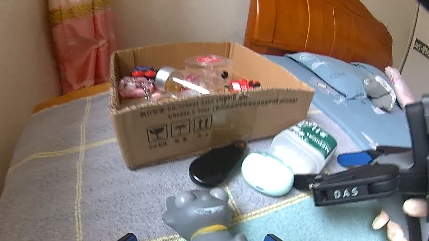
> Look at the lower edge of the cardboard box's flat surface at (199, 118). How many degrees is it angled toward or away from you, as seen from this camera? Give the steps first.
Normal (right, down, forward): [0.41, 0.54, -0.73]
Result: away by 35 degrees
